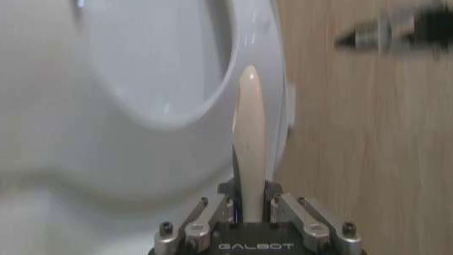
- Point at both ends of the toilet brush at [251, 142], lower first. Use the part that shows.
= [252, 222] and [250, 66]
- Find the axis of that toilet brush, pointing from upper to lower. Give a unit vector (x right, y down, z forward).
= x=-0.01, y=0.97, z=-0.23
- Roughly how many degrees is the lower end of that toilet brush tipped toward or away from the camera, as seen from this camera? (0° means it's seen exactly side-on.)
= 11 degrees toward.
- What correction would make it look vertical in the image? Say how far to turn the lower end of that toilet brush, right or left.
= Turn it 1 degree left.
